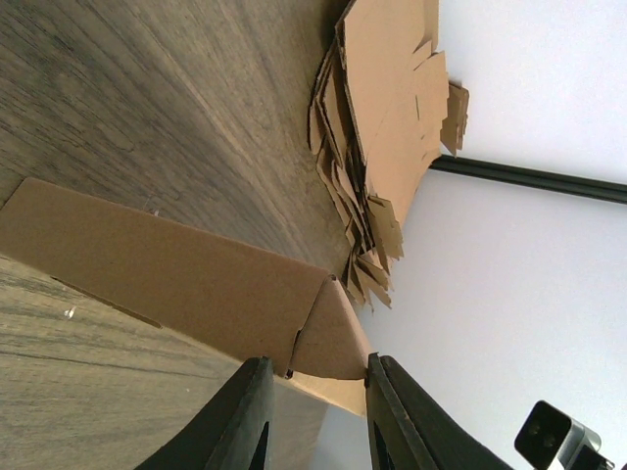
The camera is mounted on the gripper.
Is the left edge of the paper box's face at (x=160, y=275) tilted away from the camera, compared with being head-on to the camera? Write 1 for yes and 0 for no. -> 1
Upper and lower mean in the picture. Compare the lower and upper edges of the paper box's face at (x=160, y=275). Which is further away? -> the upper edge
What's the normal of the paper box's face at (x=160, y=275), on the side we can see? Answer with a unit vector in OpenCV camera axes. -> [-0.25, -0.42, -0.87]
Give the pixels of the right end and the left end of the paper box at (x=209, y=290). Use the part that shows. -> (x=381, y=358) and (x=2, y=208)
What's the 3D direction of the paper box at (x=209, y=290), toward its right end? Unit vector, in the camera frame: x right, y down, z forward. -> [0.89, 0.26, -0.36]
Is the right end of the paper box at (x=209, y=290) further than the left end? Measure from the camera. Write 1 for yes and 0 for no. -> 0
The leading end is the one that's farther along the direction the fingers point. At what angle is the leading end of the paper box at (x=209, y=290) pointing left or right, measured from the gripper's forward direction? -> 64 deg left
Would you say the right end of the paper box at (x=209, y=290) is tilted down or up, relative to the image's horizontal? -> down
